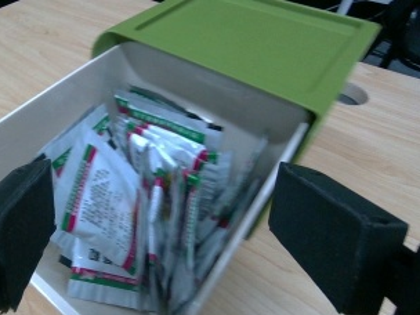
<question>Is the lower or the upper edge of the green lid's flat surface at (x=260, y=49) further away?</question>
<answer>The upper edge.</answer>
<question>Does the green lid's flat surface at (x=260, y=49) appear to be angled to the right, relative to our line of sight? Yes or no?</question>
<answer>Yes.</answer>
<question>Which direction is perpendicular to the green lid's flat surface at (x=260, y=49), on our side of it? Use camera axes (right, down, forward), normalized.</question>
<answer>x=0.18, y=-0.68, z=-0.71</answer>
